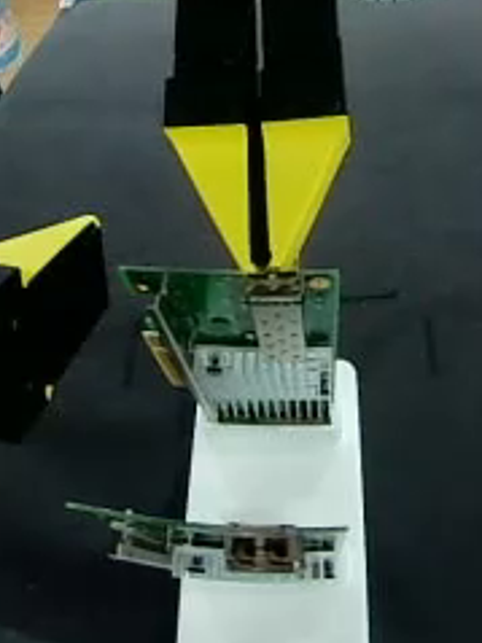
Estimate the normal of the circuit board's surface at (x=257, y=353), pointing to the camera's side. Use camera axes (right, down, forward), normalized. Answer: [-0.08, 0.87, -0.48]
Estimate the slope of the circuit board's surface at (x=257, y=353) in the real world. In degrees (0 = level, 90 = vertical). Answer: 88°
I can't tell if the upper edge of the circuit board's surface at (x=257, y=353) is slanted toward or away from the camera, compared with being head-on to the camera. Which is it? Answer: toward the camera
